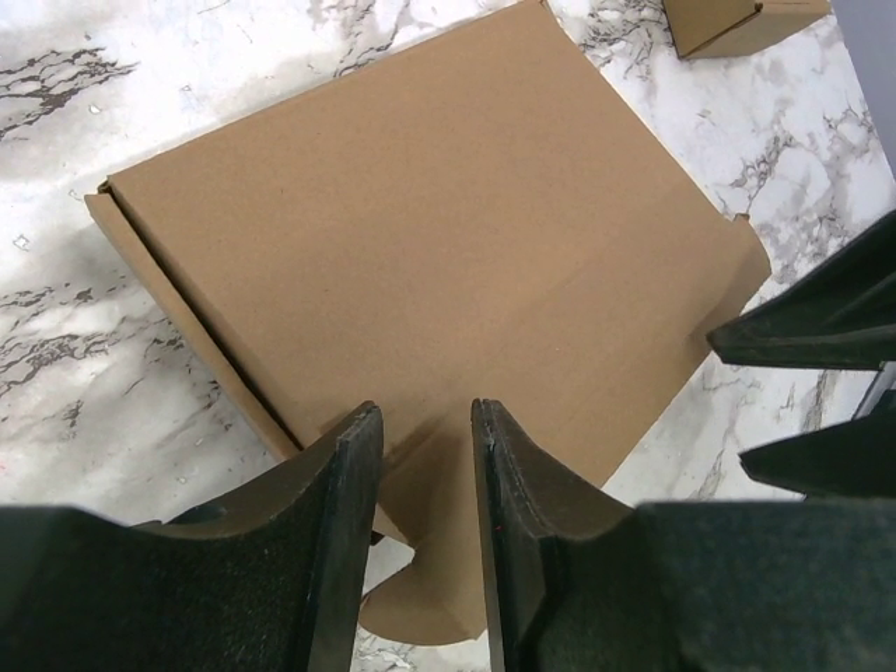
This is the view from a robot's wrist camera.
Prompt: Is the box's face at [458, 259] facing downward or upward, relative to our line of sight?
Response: Upward

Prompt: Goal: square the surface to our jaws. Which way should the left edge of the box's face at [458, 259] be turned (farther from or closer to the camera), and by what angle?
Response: Turn it farther from the camera by 21°

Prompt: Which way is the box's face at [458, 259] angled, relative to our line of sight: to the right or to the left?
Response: To the right

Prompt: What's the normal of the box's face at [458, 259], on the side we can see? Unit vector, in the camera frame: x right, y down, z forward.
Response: (0.35, -0.32, -0.88)

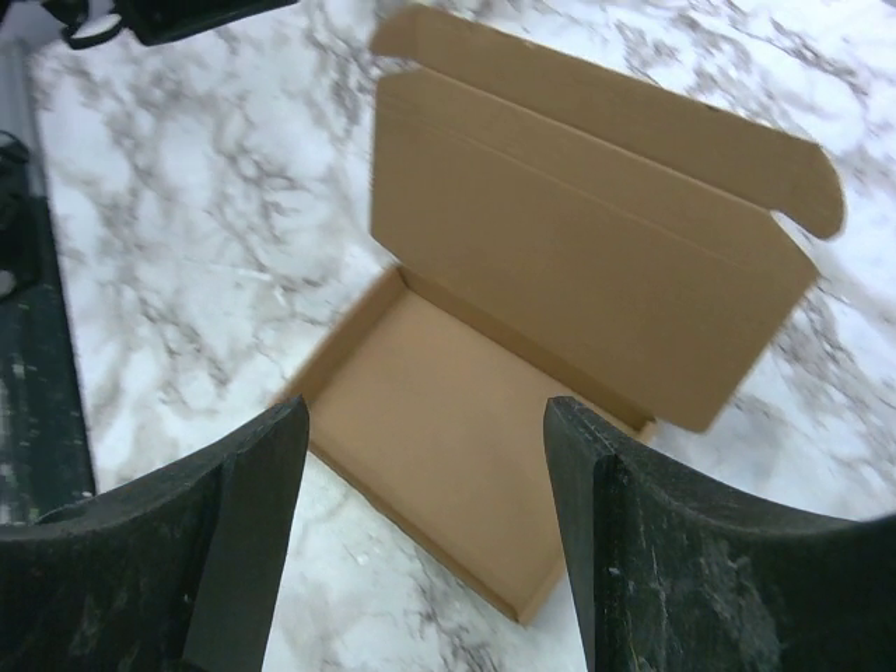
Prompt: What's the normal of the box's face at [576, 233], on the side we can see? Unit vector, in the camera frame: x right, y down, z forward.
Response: (-0.63, 0.46, -0.62)

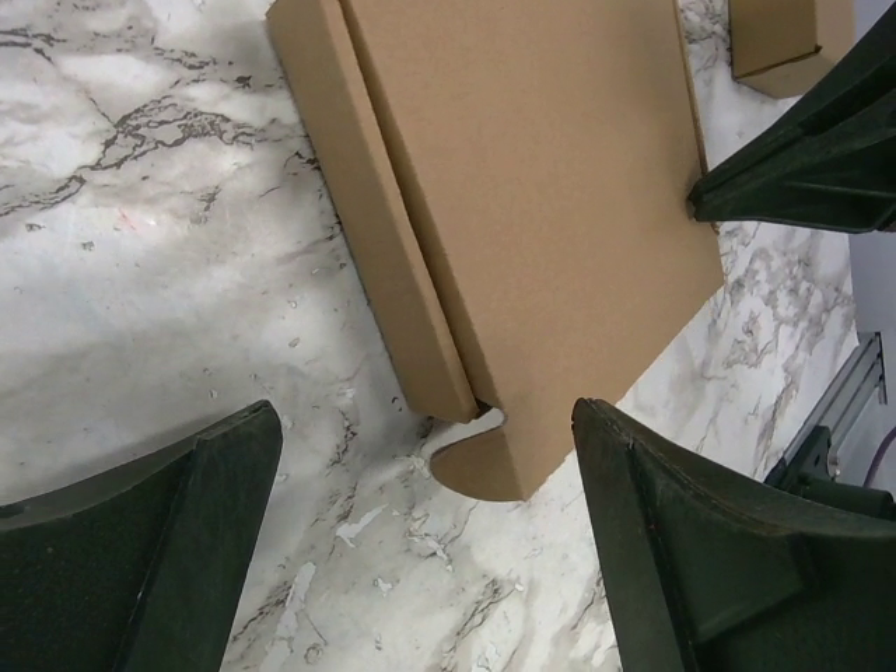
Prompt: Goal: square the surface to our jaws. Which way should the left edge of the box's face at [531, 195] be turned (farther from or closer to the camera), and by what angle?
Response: Turn it farther from the camera by 42°

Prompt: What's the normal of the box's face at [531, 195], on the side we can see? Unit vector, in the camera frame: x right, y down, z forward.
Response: (0.67, -0.04, -0.74)

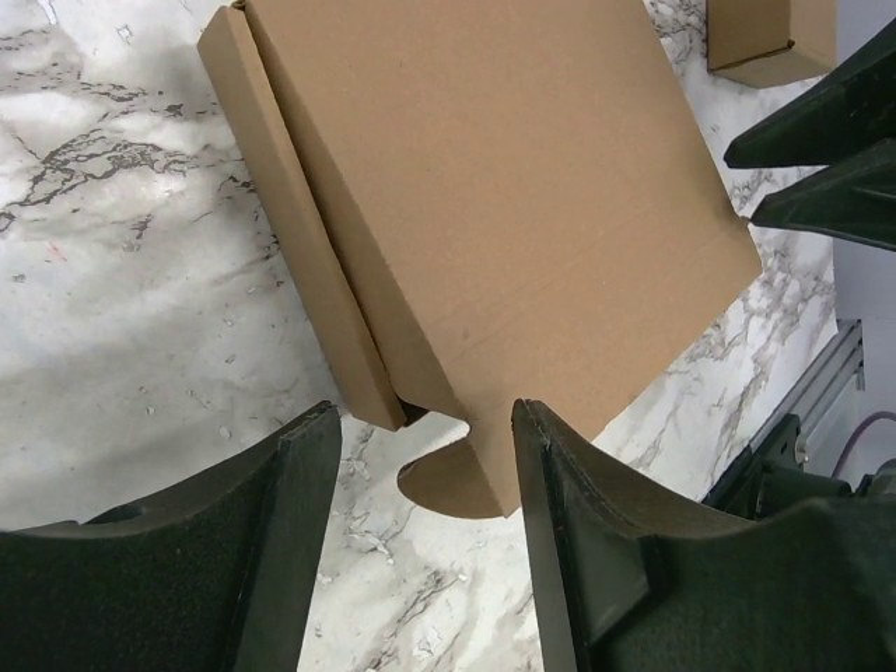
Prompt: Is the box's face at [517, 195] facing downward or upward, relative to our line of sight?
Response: Upward

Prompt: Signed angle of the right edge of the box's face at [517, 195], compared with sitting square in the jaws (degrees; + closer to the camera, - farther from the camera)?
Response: -33

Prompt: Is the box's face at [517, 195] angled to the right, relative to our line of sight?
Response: Yes

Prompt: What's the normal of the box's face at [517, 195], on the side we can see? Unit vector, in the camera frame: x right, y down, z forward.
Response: (0.54, -0.18, -0.82)

